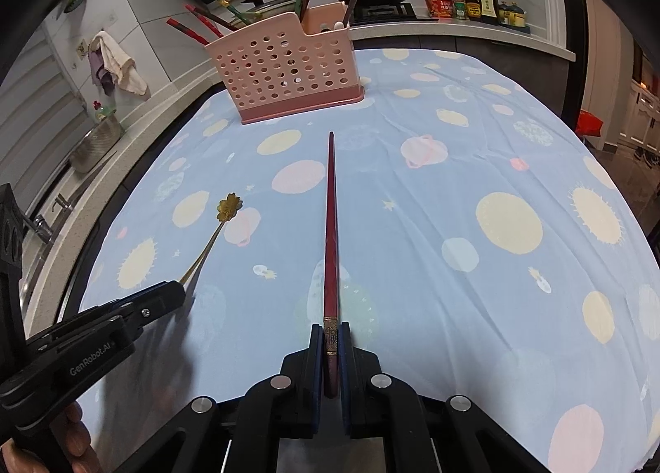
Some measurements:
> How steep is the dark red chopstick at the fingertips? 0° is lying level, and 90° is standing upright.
3 deg
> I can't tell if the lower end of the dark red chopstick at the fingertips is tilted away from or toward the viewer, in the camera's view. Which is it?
toward
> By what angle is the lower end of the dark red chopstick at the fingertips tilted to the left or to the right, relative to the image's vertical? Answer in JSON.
{"direction": "none", "degrees": 0}
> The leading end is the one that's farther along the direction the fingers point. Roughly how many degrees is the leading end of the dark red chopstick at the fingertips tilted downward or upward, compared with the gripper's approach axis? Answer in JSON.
{"direction": "up", "degrees": 41}
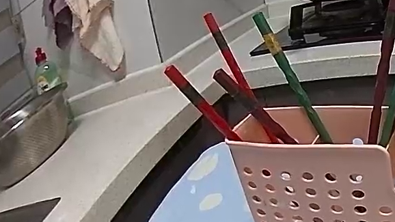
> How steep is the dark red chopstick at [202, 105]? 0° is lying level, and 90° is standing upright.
65 deg
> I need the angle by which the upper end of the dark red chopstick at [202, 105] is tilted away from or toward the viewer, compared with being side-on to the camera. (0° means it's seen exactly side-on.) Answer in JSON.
{"direction": "toward", "degrees": 17}
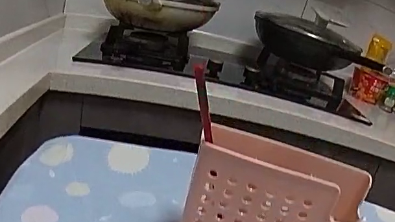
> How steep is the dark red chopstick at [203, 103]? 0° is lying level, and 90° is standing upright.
65 deg
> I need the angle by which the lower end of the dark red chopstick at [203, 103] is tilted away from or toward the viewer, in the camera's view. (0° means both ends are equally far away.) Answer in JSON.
{"direction": "away", "degrees": 32}
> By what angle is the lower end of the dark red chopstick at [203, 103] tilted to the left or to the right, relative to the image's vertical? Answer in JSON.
{"direction": "right", "degrees": 8}
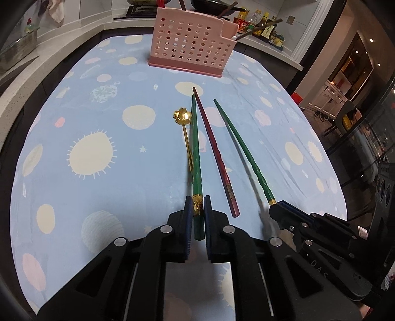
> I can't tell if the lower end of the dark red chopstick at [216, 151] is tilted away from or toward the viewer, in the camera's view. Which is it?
toward
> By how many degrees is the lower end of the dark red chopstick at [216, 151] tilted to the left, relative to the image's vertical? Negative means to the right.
-19
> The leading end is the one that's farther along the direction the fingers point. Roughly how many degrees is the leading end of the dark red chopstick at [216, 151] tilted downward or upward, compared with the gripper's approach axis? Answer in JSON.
{"direction": "up", "degrees": 45}
